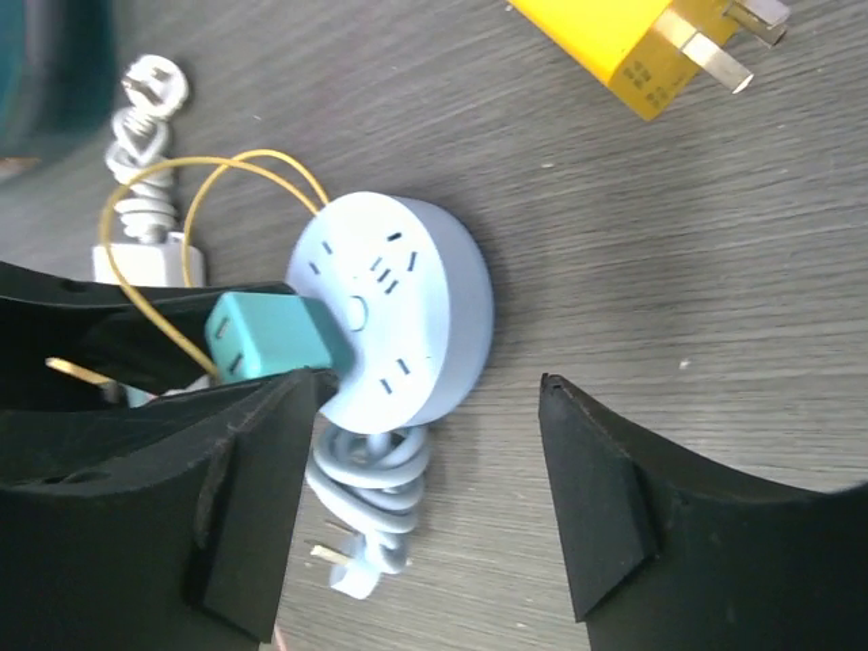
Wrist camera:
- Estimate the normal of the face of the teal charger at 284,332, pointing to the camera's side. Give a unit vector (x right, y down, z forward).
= x=0.49, y=-0.68, z=-0.55
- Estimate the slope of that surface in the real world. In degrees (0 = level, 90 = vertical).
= 85°
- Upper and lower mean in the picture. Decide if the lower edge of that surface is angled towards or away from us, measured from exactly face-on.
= towards
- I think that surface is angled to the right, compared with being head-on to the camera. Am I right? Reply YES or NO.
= YES
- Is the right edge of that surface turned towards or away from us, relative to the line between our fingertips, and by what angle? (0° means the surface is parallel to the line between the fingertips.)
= 29° away
